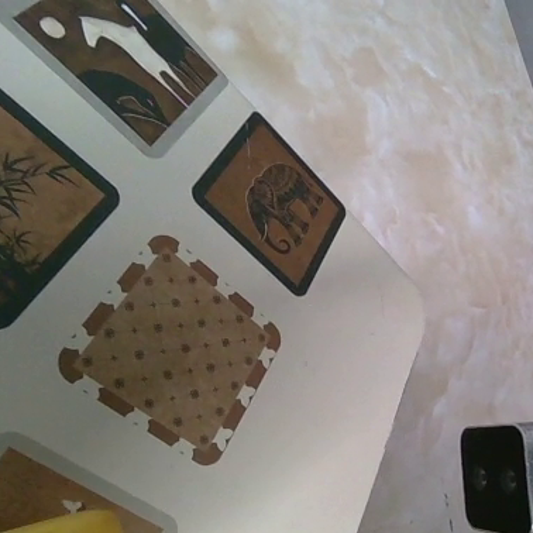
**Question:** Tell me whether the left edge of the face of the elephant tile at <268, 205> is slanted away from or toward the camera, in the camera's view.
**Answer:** toward

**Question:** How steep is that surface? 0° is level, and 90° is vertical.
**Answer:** 2 degrees

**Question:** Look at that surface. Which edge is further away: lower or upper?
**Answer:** upper

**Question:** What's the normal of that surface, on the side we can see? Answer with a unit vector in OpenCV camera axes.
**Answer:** [0.54, -0.32, -0.78]

